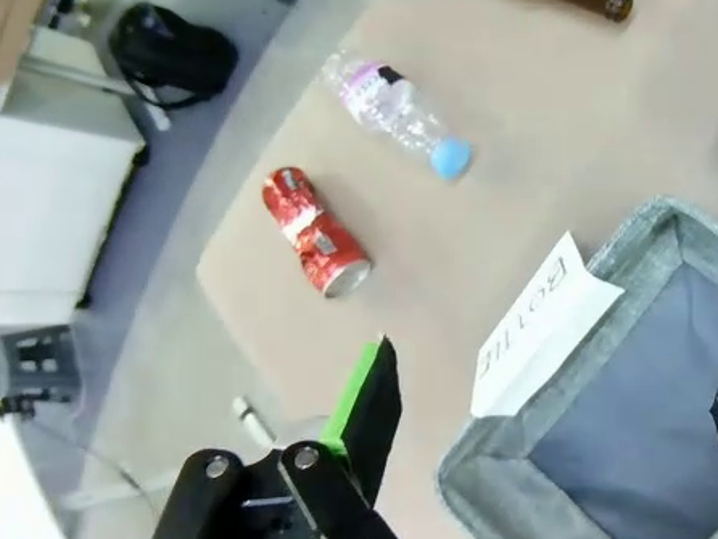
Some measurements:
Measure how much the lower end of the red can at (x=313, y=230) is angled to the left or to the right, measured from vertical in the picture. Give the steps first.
Ends: lower (x=353, y=289); upper (x=275, y=171)
Result: to the right by 33°
